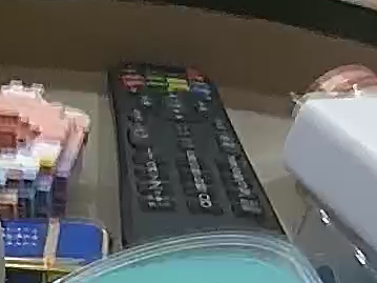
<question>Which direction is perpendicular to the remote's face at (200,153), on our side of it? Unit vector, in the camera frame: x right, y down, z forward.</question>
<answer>x=0.16, y=-0.90, z=-0.40</answer>
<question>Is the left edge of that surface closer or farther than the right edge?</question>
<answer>closer</answer>
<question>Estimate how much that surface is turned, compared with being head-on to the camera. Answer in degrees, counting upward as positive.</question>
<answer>65</answer>
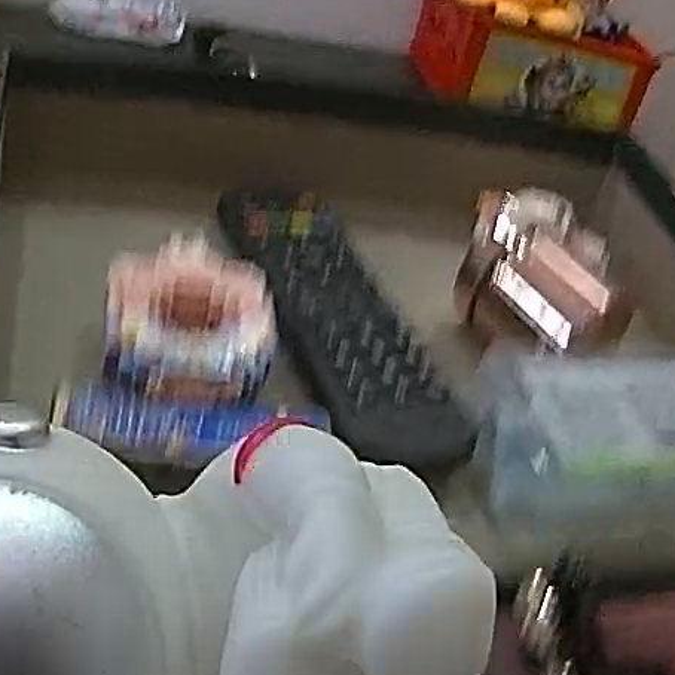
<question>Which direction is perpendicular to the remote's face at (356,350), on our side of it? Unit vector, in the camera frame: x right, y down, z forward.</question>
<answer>x=0.21, y=-0.77, z=-0.60</answer>
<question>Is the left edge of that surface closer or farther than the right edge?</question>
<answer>closer</answer>
